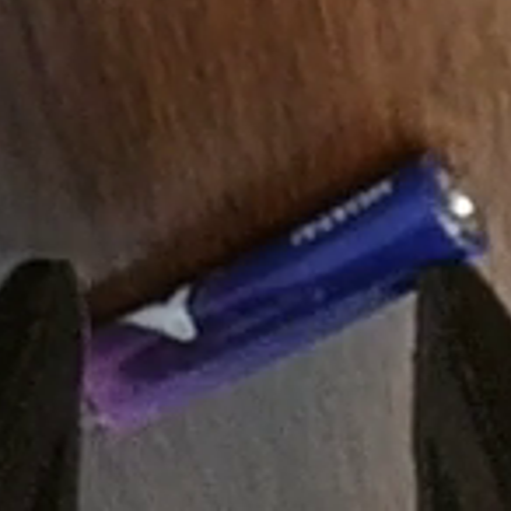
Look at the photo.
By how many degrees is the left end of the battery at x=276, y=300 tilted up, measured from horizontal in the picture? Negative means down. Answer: -27
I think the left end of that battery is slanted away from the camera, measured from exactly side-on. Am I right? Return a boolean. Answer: True
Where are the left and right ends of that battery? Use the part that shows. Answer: x=77, y=395 and x=470, y=194
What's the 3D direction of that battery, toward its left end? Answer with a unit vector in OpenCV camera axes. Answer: [-0.79, 0.44, 0.42]
